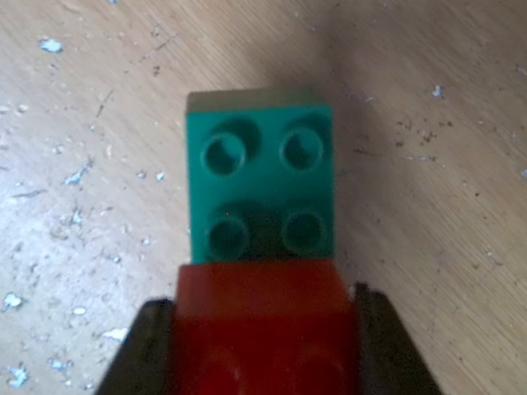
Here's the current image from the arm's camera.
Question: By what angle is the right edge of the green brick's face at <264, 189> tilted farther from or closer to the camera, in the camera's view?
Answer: 3 degrees farther from the camera.

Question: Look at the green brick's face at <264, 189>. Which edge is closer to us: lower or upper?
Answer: The upper edge.

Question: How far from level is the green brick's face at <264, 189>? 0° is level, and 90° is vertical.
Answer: 10 degrees.

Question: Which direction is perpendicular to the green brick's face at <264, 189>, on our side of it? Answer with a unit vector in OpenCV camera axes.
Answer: x=0.05, y=0.23, z=-0.97

